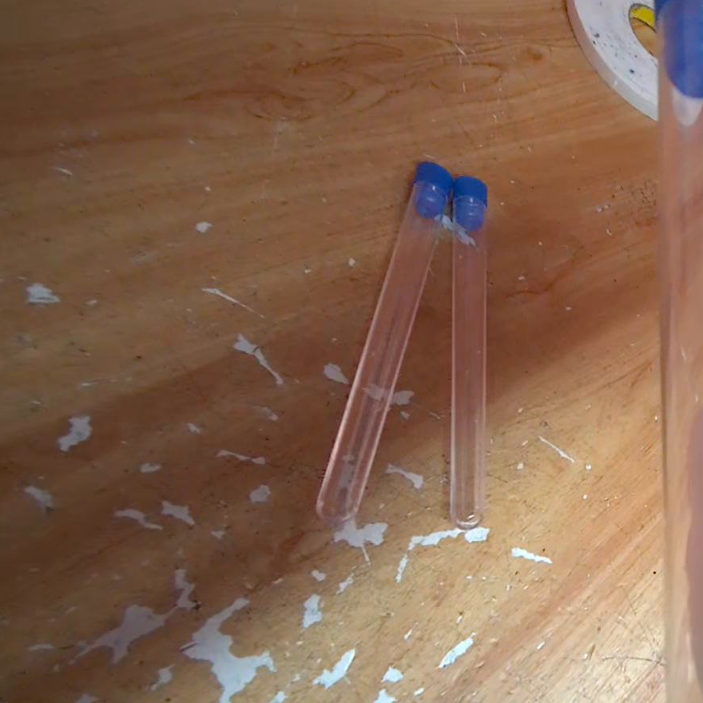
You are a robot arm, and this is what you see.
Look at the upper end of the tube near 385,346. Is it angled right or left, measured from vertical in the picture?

Right

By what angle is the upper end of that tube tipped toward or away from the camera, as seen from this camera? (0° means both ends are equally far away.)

27° away from the camera

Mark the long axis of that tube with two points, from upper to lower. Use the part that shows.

437,165 and 334,527

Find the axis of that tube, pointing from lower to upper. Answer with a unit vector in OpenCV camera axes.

[0.28, -0.87, 0.40]

